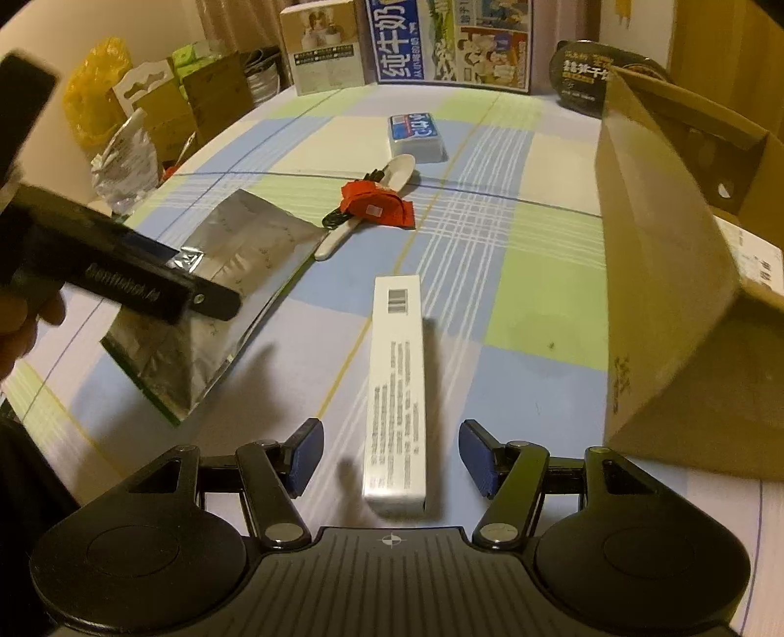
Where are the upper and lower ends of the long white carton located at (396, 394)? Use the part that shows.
(397, 274) and (395, 513)
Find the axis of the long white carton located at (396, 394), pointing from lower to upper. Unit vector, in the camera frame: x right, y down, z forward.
[0.02, -0.78, 0.63]
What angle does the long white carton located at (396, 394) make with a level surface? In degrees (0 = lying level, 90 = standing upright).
1°
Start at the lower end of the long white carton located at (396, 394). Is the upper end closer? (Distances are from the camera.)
no
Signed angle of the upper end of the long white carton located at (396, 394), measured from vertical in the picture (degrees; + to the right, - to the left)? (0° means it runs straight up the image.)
1
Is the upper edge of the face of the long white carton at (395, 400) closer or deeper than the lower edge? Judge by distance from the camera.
deeper
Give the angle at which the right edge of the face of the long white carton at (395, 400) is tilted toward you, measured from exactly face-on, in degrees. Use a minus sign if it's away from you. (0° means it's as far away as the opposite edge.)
6
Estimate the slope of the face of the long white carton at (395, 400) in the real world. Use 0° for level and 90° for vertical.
1°
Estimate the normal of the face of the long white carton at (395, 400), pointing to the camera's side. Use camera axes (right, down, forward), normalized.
[-0.11, -0.63, -0.77]
